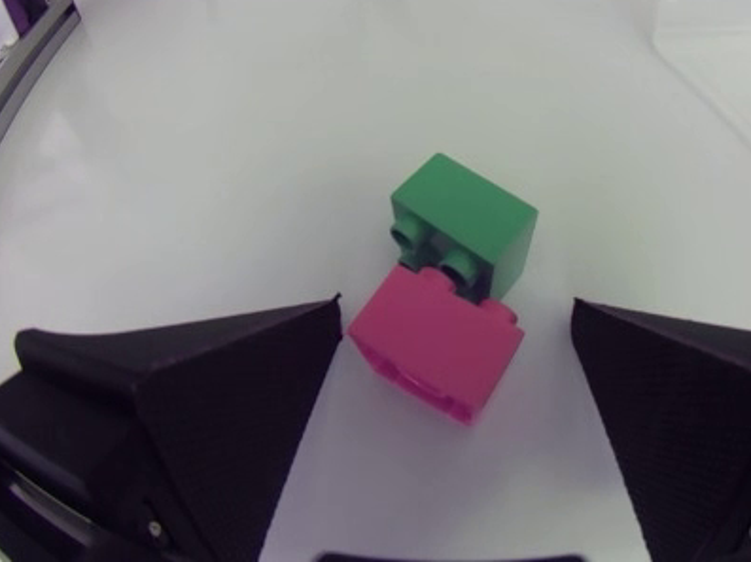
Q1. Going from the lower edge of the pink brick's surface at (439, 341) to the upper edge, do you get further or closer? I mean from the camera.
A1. further

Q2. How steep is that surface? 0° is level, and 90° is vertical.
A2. 5°

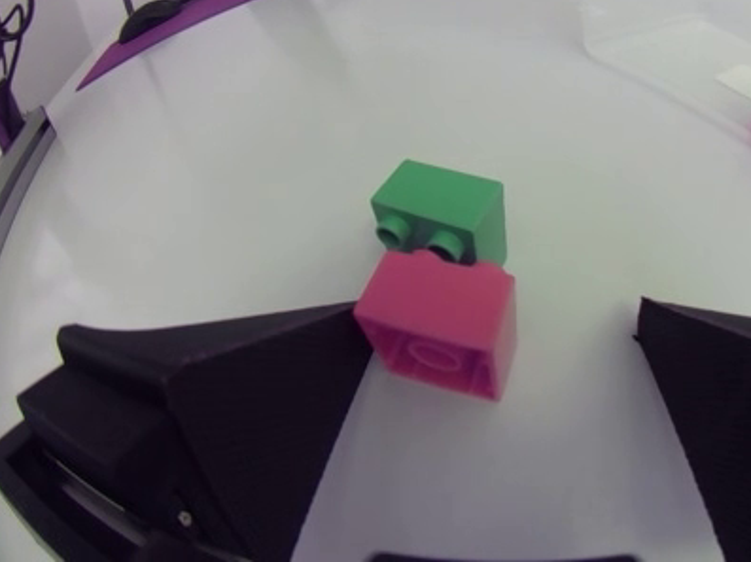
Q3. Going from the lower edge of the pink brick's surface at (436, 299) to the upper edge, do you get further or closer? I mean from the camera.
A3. further

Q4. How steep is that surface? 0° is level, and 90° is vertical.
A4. 3°

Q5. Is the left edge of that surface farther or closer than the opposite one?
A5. farther

